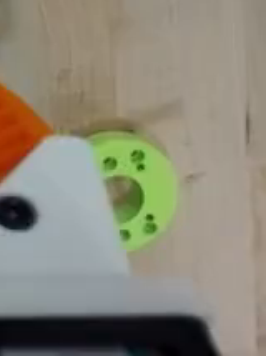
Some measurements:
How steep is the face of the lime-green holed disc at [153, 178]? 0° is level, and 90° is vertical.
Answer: 2°.
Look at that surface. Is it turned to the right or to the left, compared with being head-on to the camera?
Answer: To the right.
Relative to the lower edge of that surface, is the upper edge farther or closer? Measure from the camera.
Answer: Closer.
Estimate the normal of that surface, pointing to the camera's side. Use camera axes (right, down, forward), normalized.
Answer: x=0.39, y=0.42, z=-0.82
